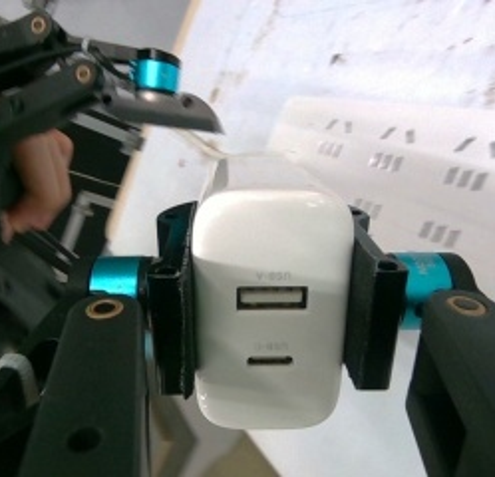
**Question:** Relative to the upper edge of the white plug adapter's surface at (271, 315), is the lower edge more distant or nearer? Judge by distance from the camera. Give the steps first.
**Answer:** Normal (right, down, forward): (0.05, 0.26, -0.96)
Result: more distant

